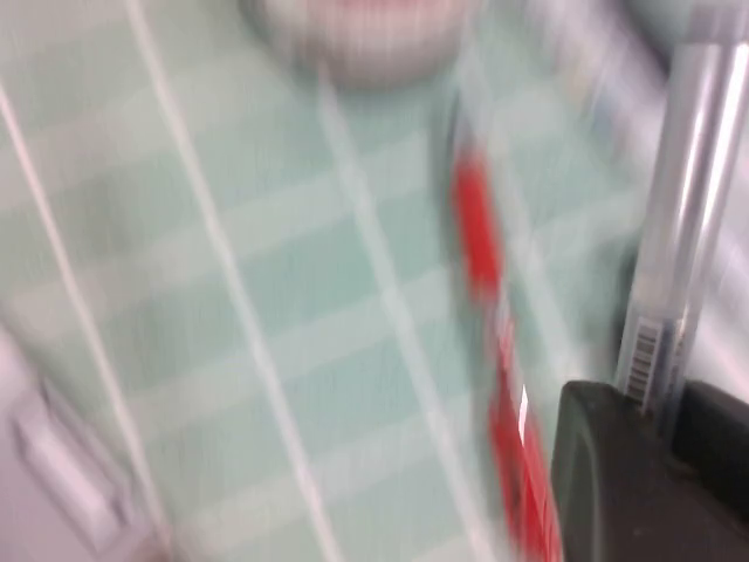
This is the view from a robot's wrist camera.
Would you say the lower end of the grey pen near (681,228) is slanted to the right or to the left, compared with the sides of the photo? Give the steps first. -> Ends: lower (638,432); upper (727,5)
Result: to the left
